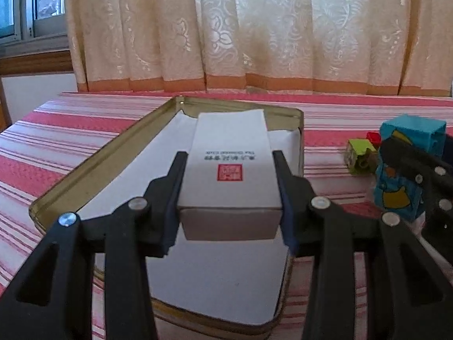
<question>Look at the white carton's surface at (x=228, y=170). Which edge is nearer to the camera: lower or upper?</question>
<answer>lower</answer>
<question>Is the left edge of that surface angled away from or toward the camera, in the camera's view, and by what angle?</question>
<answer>away by 1°</answer>
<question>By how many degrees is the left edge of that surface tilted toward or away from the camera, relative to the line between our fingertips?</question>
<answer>away by 1°</answer>
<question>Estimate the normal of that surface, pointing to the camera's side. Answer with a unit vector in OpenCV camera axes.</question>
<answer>[-0.02, -0.72, -0.69]</answer>
